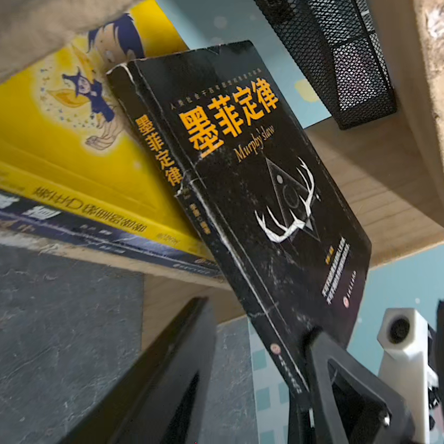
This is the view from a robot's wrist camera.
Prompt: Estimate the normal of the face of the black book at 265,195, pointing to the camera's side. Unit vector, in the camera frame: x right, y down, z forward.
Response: [0.66, -0.30, -0.69]

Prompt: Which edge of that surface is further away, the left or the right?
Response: The right edge.

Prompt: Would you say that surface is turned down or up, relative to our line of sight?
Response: Up.

